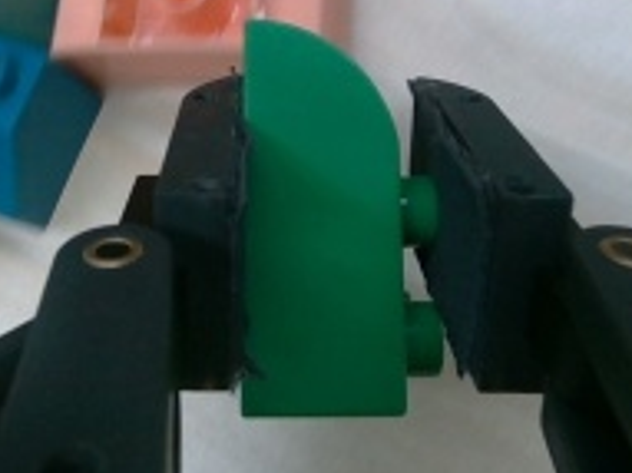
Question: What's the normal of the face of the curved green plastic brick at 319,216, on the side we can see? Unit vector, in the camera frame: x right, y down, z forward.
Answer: x=0.09, y=-0.14, z=-0.99

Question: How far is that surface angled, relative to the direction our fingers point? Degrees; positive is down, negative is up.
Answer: -38

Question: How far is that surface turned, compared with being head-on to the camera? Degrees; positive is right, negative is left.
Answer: 6

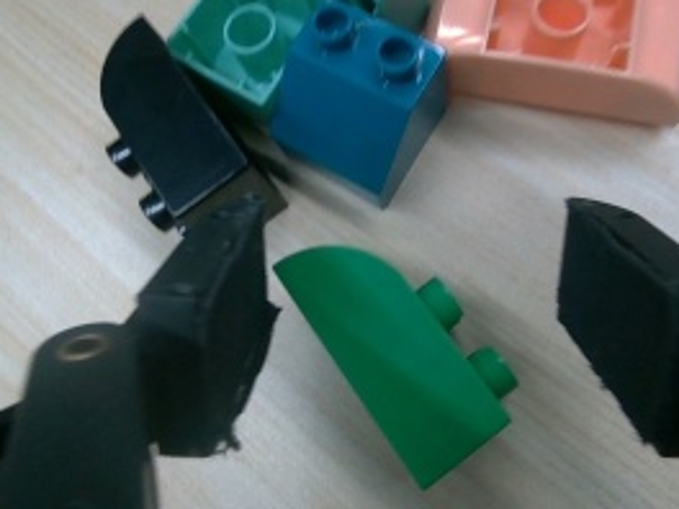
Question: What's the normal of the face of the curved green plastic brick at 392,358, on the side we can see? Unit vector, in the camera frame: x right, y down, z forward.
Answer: x=-0.15, y=-0.21, z=-0.97

